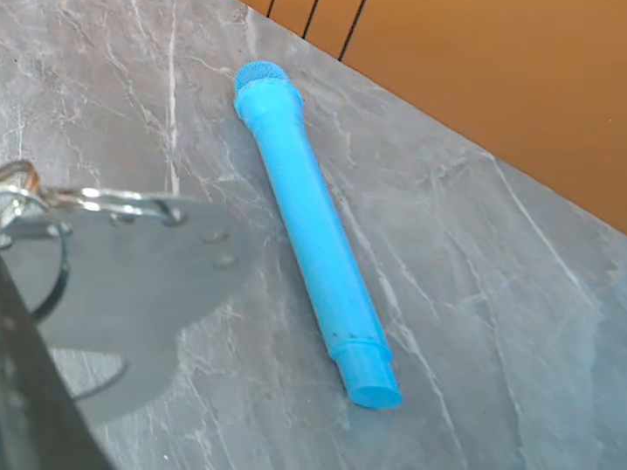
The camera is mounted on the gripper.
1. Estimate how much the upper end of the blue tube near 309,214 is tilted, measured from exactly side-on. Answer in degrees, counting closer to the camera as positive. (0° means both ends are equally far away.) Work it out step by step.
Ends: upper 253,61; lower 380,409
Axis, lower to upper (right, down, forward): x=-0.20, y=-0.83, z=0.52
Result: -34
